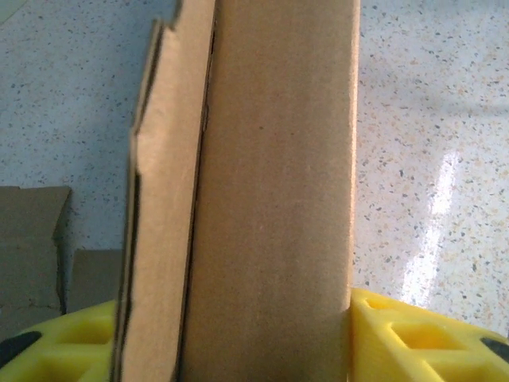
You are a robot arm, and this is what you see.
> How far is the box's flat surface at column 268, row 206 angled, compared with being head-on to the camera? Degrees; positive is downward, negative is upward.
-6
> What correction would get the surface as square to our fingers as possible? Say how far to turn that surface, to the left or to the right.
turn it 1 degree right
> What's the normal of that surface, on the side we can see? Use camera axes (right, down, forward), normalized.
[-0.03, -0.16, -0.99]
